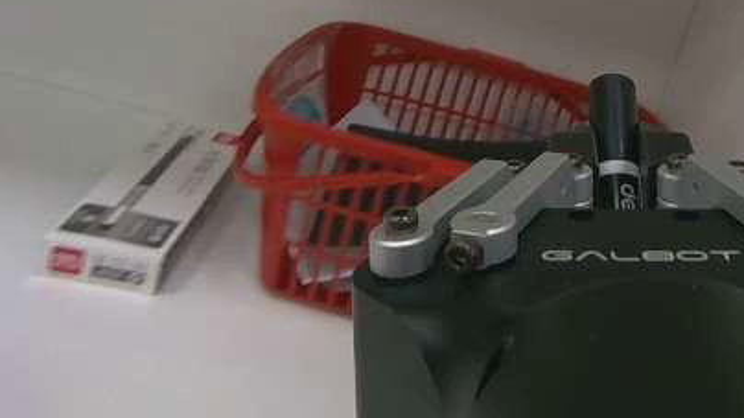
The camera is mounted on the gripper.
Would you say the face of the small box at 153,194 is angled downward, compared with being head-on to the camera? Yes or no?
no
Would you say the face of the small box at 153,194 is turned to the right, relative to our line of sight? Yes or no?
yes
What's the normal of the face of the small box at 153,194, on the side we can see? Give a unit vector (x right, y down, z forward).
[0.20, -0.83, -0.52]
